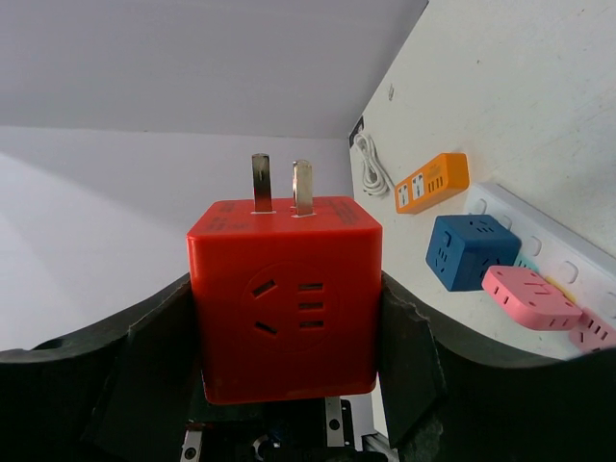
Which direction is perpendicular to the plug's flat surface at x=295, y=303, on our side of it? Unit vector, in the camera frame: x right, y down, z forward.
x=0.09, y=0.28, z=-0.96
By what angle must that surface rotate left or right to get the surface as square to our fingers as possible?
Turn it 6° left
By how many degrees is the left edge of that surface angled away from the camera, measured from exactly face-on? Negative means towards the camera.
-4
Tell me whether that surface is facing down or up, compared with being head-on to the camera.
Down
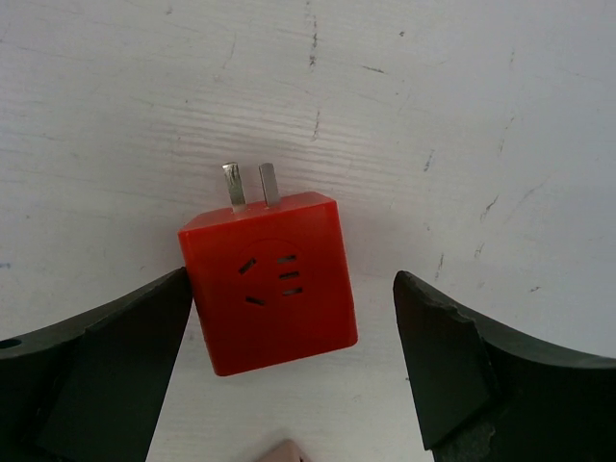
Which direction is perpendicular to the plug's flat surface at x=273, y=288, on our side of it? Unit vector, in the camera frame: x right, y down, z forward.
x=0.14, y=0.16, z=-0.98
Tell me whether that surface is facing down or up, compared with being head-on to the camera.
Down
